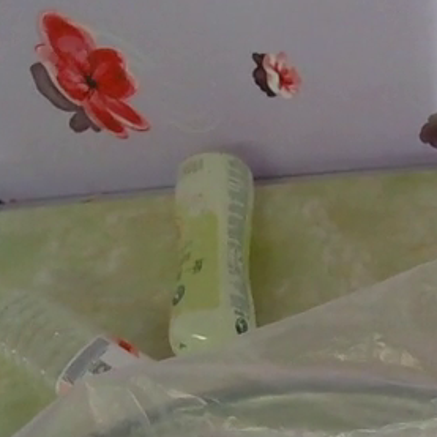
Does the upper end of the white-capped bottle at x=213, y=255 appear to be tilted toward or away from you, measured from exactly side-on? away
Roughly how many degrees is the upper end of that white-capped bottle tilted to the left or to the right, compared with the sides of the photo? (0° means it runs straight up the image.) right by 2°
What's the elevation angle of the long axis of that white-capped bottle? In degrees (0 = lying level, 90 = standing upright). 0°
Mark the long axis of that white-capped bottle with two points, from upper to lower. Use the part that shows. x=216, y=152 and x=209, y=355
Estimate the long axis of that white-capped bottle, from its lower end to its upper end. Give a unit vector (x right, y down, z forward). [0.04, -0.77, 0.64]
